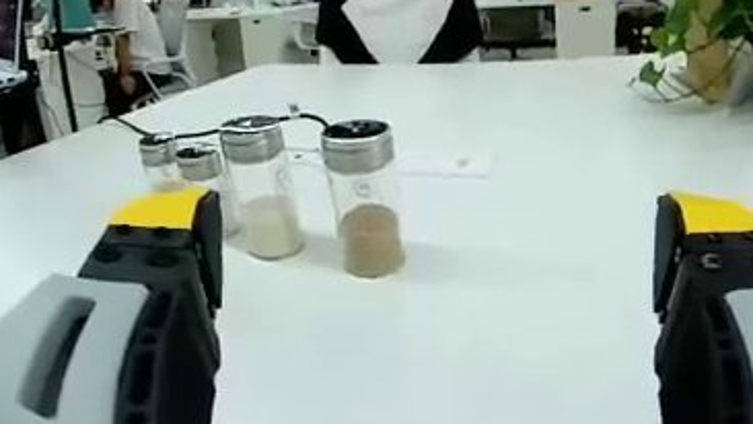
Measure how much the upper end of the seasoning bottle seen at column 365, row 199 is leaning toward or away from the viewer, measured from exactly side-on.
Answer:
31 degrees toward
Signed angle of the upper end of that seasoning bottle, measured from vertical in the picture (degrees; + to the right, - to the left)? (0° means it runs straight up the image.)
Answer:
-8
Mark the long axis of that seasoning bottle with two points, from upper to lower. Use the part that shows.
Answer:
column 355, row 121 and column 377, row 277
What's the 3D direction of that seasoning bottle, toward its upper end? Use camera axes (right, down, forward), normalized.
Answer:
(-0.10, -0.85, -0.53)
